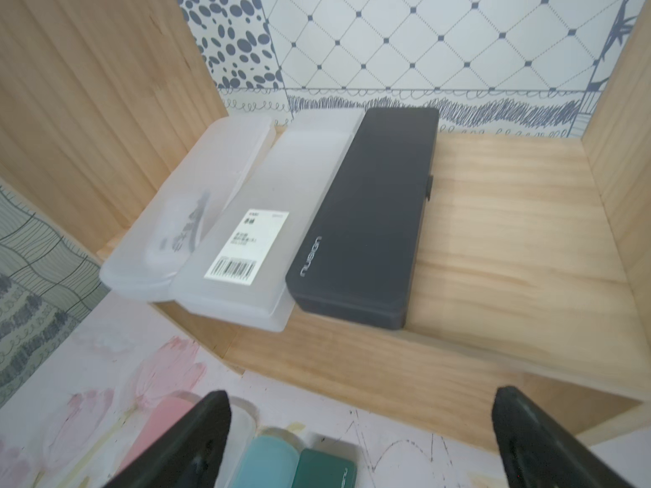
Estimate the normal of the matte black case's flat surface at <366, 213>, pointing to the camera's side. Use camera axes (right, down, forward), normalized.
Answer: (-0.21, -0.65, -0.73)
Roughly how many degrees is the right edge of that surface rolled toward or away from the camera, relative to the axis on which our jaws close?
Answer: toward by 7 deg
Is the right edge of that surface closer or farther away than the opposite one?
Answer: closer
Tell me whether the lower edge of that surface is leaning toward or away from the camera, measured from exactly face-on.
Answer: toward
